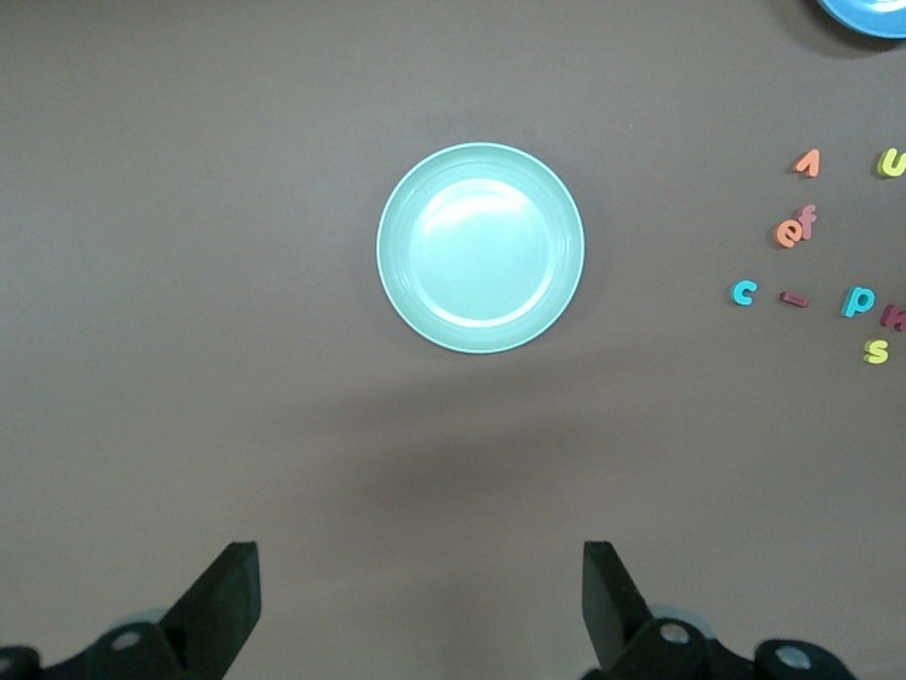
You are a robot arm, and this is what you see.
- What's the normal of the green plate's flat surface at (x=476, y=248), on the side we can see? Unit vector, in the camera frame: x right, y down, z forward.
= [0.01, 0.15, -0.99]
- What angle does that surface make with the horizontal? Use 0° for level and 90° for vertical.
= 0 degrees
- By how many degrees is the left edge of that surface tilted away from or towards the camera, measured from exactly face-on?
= 3 degrees towards the camera
